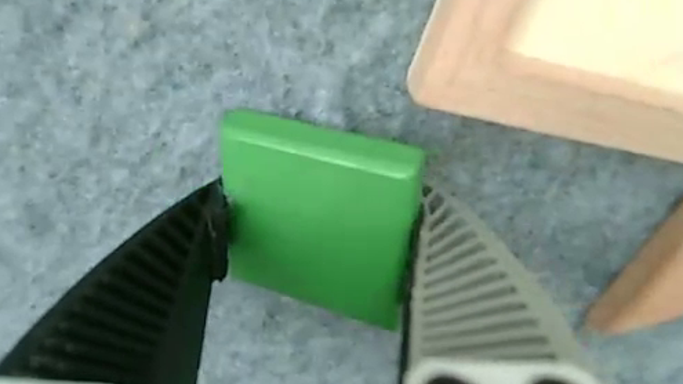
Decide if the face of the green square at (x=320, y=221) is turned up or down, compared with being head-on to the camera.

Down.

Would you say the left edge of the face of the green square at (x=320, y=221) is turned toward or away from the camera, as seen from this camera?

Away from the camera.

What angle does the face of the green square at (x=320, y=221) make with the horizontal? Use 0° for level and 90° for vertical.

22 degrees.

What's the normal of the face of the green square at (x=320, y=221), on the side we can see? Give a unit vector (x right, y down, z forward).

[-0.24, 0.60, -0.76]

